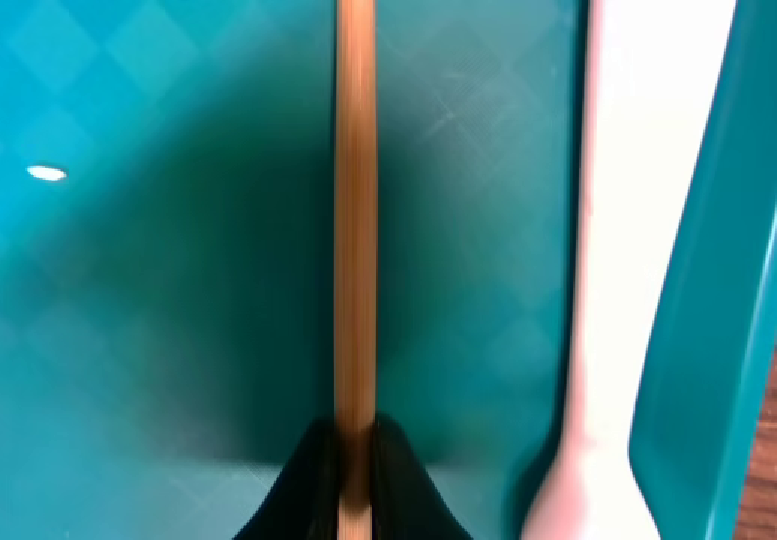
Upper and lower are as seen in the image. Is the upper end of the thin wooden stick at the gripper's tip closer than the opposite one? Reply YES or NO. YES
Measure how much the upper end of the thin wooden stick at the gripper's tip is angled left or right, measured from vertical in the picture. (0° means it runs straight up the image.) 1° right.
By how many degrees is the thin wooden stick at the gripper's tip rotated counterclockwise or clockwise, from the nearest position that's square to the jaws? 0°.
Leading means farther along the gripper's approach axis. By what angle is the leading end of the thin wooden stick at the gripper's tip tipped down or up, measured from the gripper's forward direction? 72° up.
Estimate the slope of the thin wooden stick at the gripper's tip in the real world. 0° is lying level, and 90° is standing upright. 4°.
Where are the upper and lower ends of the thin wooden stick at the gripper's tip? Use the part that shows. <358, 0> and <353, 539>
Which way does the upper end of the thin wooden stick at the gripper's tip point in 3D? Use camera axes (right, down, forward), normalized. [0.02, -0.99, -0.11]
